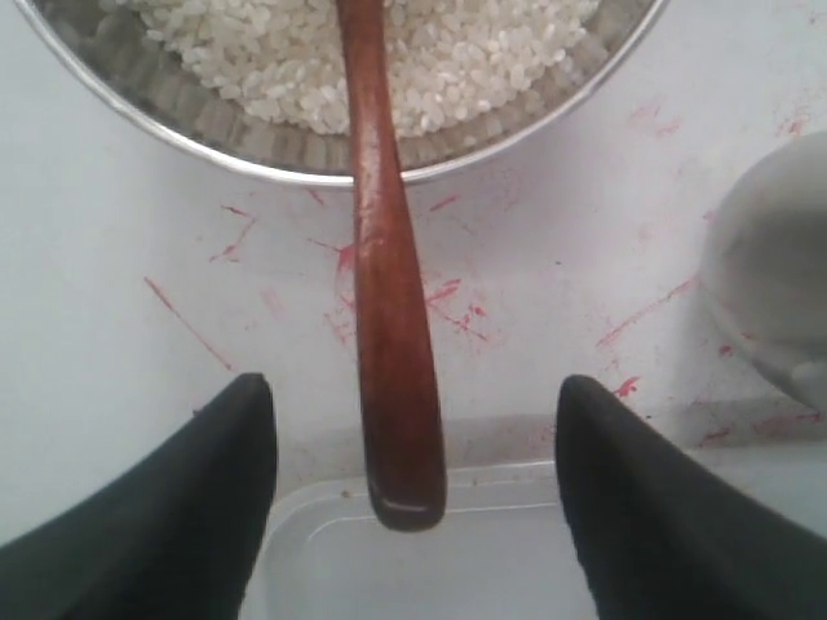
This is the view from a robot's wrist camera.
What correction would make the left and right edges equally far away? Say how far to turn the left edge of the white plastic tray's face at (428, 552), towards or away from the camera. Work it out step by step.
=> Normal (right, down, forward): x=0.03, y=0.18, z=-0.98
Result: turn it away from the camera by 4 deg
